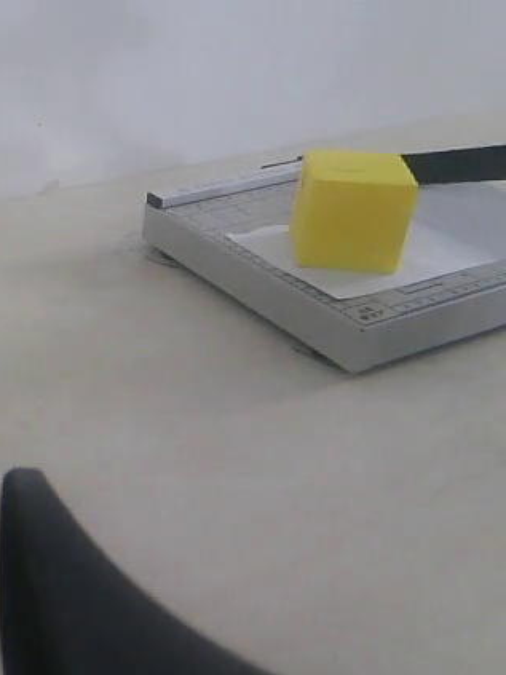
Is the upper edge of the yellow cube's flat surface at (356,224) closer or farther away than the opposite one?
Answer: closer
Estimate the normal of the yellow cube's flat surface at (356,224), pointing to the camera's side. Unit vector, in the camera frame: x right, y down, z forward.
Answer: [0.04, 0.52, -0.85]
